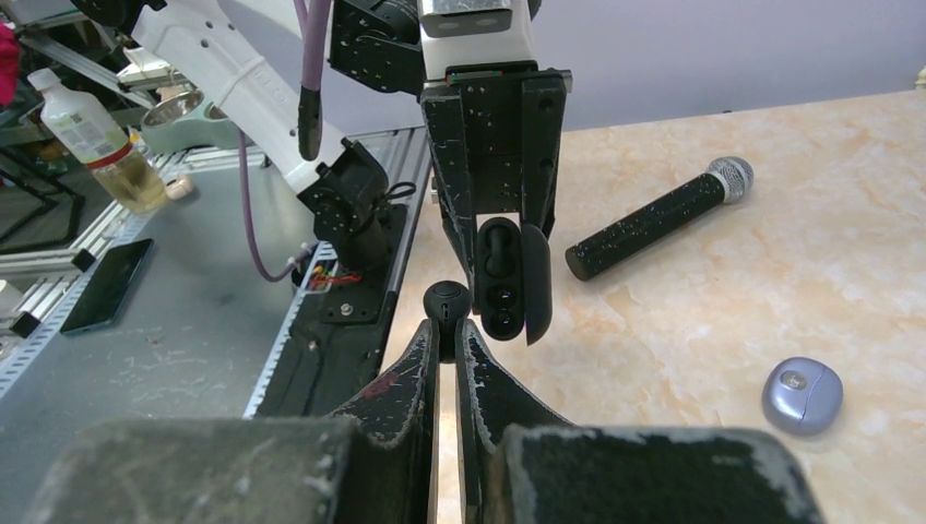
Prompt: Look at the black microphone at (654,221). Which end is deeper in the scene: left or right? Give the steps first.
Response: Ends: left (570,269); right (750,165)
Axis, right to left (right, down, forward): [-0.87, 0.47, -0.16]
Result: The right end

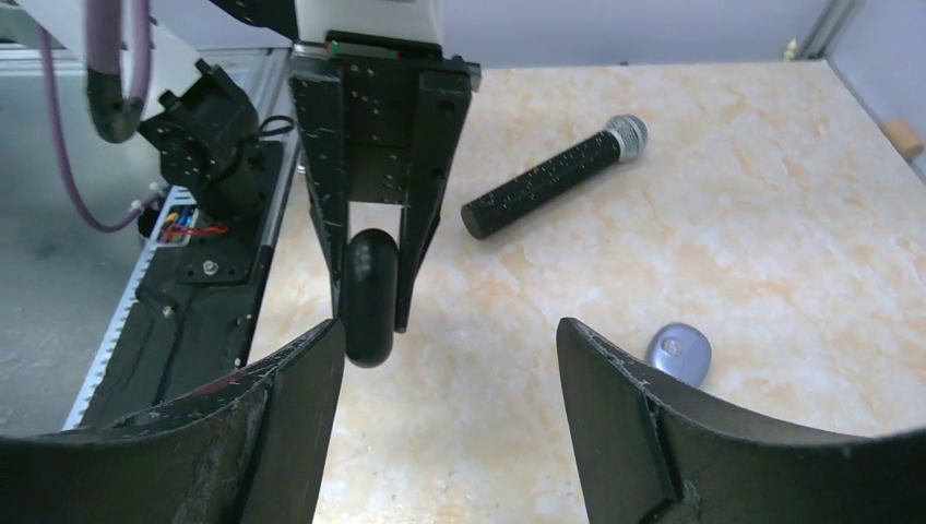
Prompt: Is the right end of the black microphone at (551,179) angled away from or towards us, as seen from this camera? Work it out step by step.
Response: Ends: right (645,126); left (466,227)
Axis, left to right (right, down, forward): [0.83, -0.49, 0.29]
Result: Away from us

